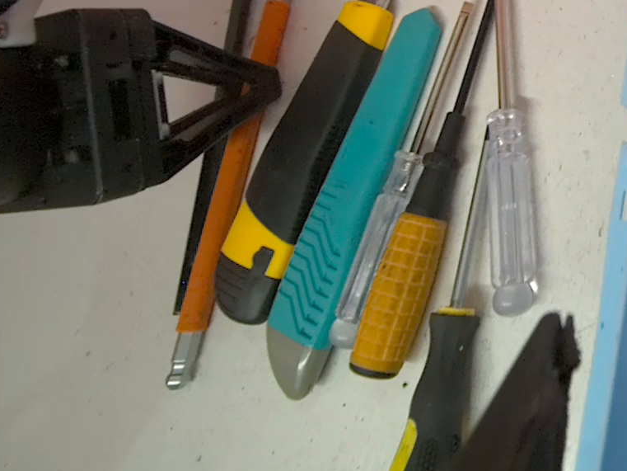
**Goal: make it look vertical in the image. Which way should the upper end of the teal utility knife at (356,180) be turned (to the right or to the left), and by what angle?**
turn it to the left by 23 degrees

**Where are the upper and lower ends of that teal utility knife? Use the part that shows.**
(428,10) and (266,394)

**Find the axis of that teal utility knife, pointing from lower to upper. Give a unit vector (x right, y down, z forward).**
(0.32, -0.94, -0.11)

